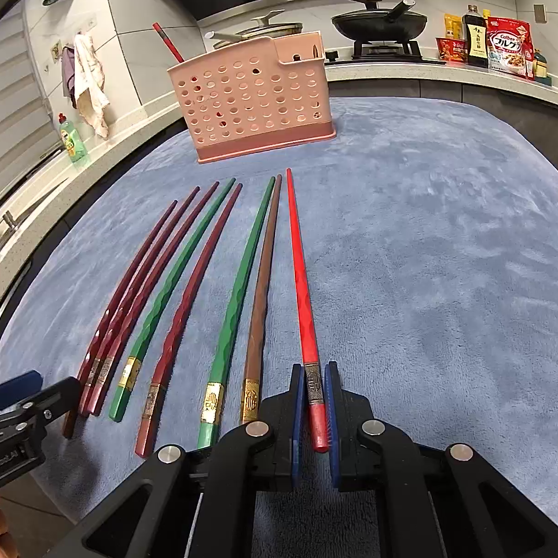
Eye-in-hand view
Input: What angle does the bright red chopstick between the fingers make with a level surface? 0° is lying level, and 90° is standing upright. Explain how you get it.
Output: Ends: lower [323, 452]; upper [288, 168]
Axis, upper to lower (right, down, forward): x=0.03, y=0.70, z=-0.72
Up: x=-0.24, y=-0.67, z=-0.70
Result: 2 degrees.
